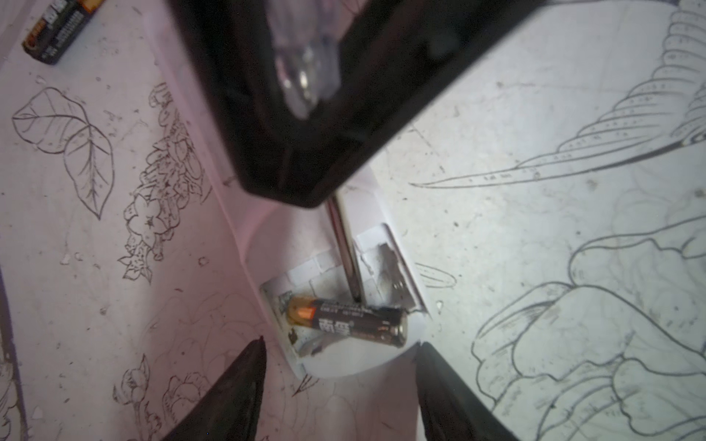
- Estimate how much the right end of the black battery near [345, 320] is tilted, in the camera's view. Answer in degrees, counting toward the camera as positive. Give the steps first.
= Ends: right [406, 334]; left [287, 306]
Axis, left to right (right, down, forward): (0.94, 0.06, -0.33)
Result: 19
